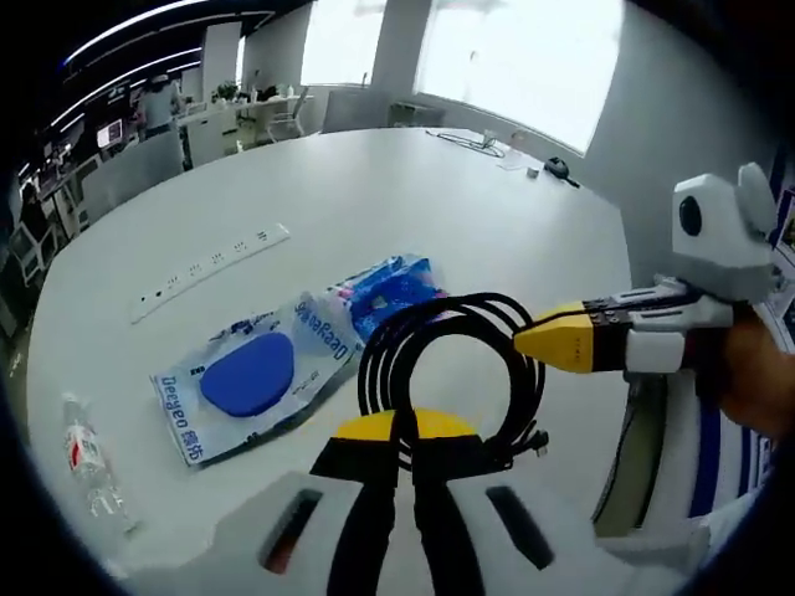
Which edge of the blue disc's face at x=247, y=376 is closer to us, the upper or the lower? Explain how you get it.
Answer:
Normal (right, down, forward): (0.12, -0.69, -0.72)
Result: Lower
